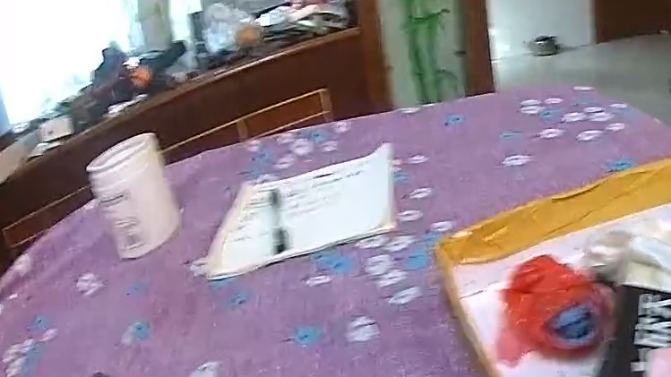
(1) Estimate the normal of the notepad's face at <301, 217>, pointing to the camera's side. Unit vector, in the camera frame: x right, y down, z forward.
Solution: [-0.27, -0.90, -0.35]
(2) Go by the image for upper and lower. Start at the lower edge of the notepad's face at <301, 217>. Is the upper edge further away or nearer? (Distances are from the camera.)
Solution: further away
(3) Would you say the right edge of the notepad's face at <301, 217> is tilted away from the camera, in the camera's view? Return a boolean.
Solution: false
